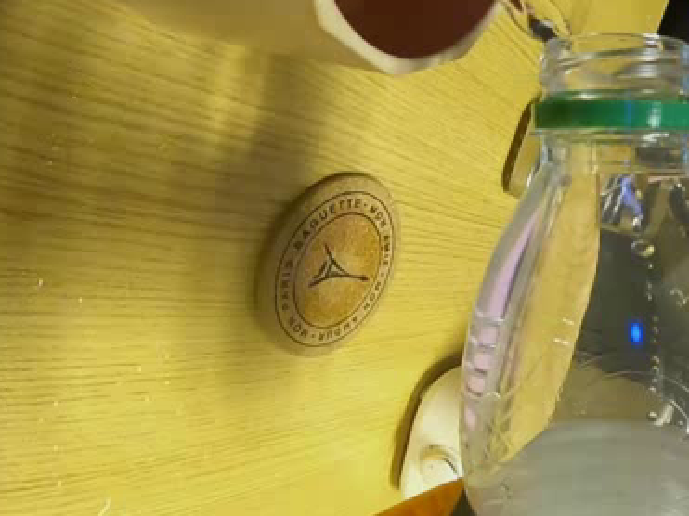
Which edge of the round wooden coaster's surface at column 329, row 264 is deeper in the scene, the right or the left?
Right

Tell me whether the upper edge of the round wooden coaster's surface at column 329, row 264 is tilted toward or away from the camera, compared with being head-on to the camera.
Toward

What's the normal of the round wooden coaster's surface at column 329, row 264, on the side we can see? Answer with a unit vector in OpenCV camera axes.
(0.71, 0.18, -0.68)

